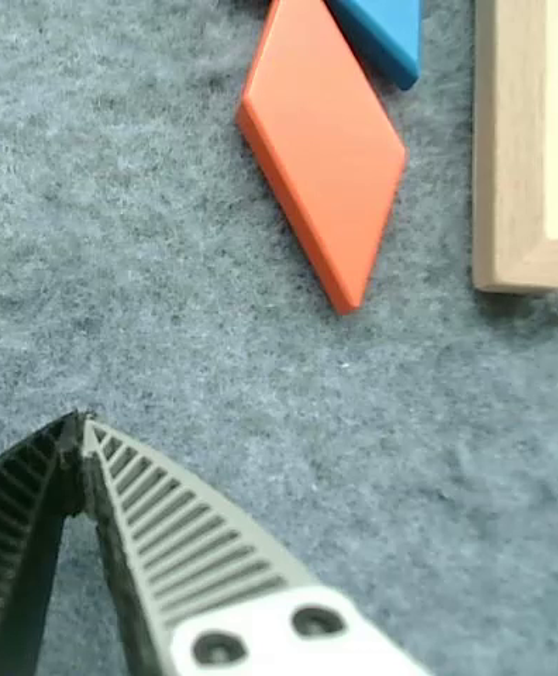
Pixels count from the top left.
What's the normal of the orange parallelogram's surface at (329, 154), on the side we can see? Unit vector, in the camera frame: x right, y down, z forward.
(0.20, -0.08, -0.98)
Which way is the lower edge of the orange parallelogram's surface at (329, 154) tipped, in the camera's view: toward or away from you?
toward
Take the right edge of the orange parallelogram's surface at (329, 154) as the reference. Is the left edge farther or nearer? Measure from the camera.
nearer
